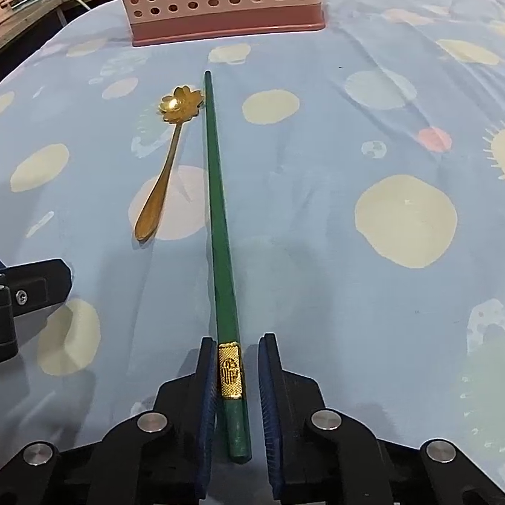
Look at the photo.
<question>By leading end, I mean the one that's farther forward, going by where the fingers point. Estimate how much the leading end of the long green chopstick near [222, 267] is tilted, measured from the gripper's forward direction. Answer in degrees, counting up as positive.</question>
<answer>38</answer>
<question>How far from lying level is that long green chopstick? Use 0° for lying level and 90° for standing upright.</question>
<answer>1 degree</answer>
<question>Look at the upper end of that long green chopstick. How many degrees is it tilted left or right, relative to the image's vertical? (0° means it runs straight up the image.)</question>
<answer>left by 5 degrees</answer>
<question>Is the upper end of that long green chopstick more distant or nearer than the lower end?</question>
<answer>more distant</answer>
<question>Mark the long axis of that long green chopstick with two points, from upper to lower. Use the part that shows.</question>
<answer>[207, 71] and [239, 463]</answer>
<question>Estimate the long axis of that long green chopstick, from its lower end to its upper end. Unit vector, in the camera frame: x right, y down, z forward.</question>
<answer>[-0.11, -0.79, 0.61]</answer>
